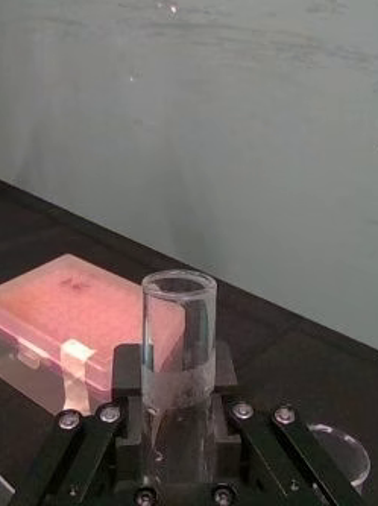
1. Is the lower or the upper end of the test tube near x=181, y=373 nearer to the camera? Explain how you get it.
Ends: lower x=175, y=487; upper x=186, y=270
Axis, upper to lower (right, down, forward): [-0.06, 0.98, 0.19]
Result: Upper.
